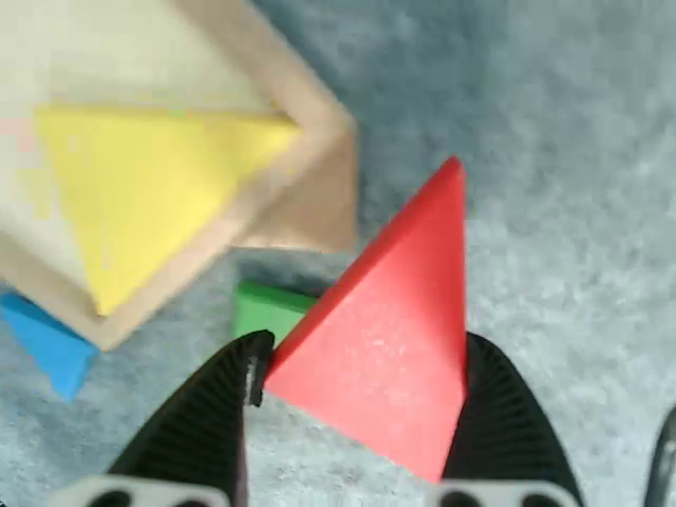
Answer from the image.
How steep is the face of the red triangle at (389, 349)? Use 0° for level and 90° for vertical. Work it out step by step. Normal (right, down, forward): x=0.00, y=0.41, z=-0.91
Up: x=-0.12, y=0.55, z=-0.83
Result: 11 degrees.
